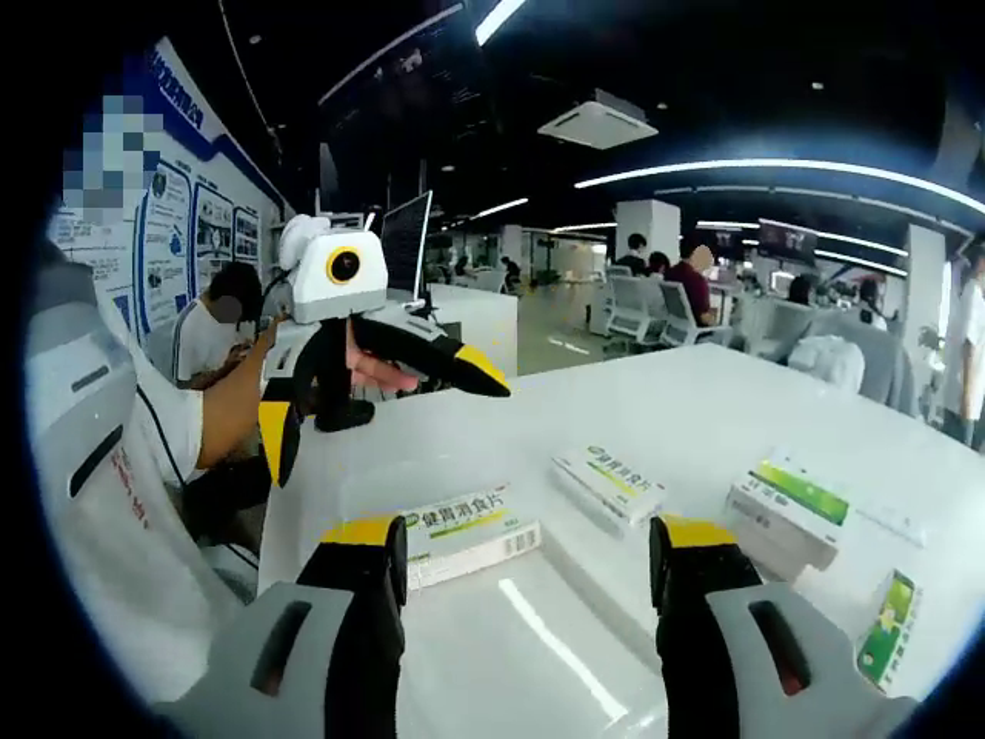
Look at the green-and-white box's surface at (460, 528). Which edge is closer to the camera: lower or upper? The lower edge
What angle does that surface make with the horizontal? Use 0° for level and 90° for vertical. 2 degrees
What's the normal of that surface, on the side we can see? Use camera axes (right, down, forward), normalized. (-0.02, -0.94, -0.35)
